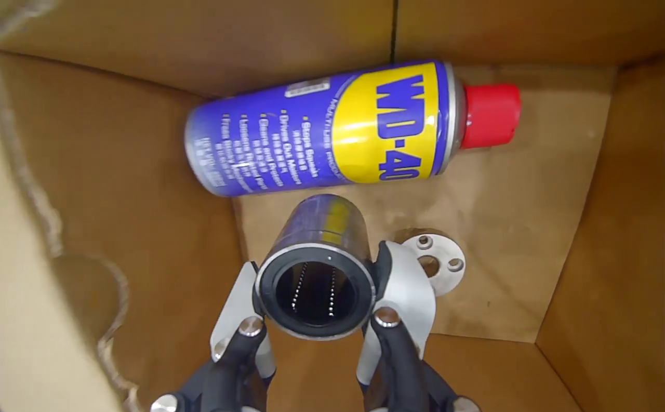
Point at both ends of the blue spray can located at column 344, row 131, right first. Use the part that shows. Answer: column 520, row 110 and column 187, row 157
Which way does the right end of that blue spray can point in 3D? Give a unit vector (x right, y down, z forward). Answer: [0.98, -0.09, -0.18]
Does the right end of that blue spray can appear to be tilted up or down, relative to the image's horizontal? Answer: up
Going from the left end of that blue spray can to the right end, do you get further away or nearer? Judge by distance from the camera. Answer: nearer
